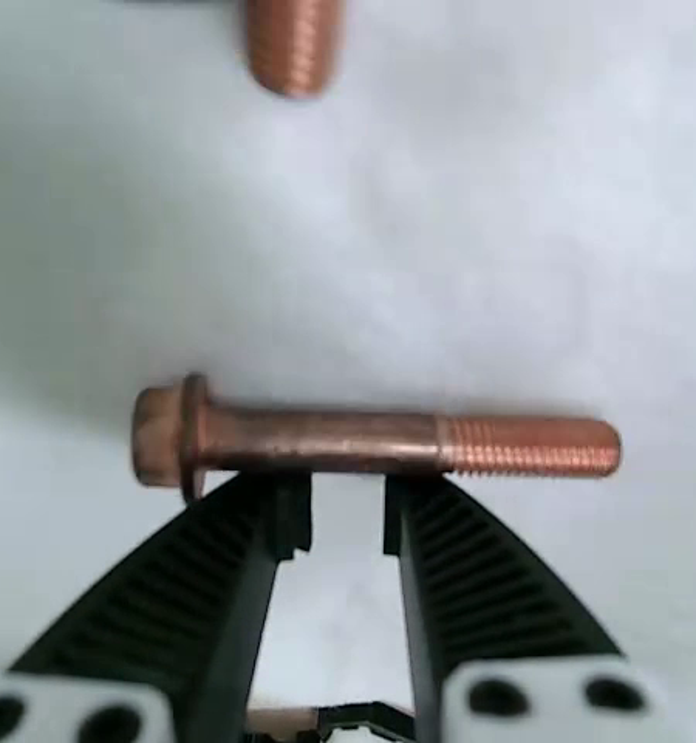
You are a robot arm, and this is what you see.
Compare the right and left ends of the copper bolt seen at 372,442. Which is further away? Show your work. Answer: Ends: right 621,451; left 131,434
Axis, left to right (right, down, forward): (0.99, 0.04, 0.09)
Result: The right end.
